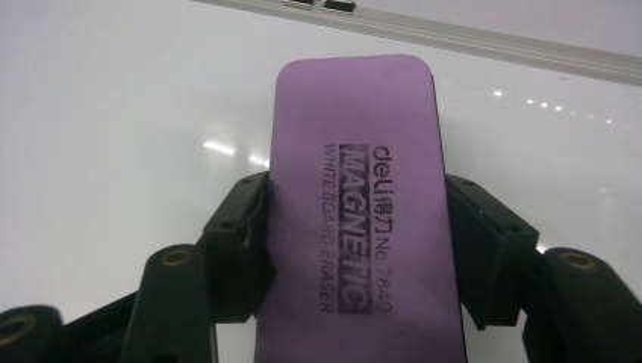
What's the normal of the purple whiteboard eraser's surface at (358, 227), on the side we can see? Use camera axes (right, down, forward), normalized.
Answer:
[-0.10, -0.29, -0.95]
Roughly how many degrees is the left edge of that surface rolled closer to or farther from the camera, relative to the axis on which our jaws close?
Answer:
6° farther
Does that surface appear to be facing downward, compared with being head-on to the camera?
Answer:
no
